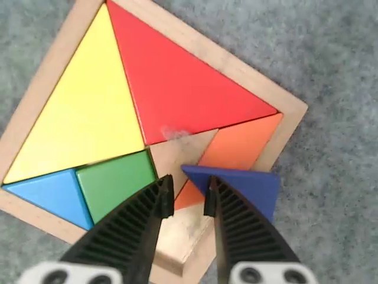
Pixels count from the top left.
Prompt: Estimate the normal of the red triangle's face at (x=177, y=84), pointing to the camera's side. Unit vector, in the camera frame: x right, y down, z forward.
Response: (0.09, 0.09, -0.99)

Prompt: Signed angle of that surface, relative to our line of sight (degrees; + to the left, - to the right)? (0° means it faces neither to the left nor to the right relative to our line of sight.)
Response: -3

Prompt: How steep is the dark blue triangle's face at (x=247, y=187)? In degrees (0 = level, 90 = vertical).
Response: 11°

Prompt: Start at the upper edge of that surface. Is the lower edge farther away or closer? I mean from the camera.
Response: Farther away

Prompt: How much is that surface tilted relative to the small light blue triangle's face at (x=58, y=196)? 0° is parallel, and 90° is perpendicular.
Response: 9°

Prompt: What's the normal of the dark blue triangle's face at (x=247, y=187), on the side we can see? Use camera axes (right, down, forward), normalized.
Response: (0.01, 0.28, -0.96)

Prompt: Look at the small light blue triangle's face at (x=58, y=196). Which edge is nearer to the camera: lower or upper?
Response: Upper

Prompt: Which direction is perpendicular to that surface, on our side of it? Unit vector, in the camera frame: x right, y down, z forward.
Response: (0.07, 0.15, -0.99)

